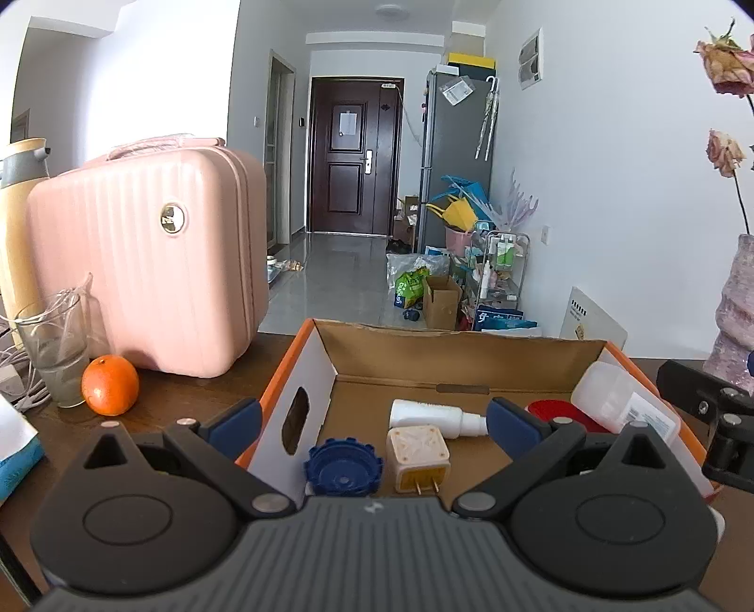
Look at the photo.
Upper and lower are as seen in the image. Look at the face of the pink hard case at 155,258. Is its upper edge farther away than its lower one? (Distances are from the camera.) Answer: no
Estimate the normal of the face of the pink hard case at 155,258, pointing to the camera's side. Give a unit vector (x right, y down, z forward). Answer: x=0.01, y=0.40, z=-0.92
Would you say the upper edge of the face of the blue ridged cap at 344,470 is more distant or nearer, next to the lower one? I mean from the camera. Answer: more distant
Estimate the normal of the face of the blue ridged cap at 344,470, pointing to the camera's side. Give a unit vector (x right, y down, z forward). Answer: x=0.05, y=-0.85, z=-0.52
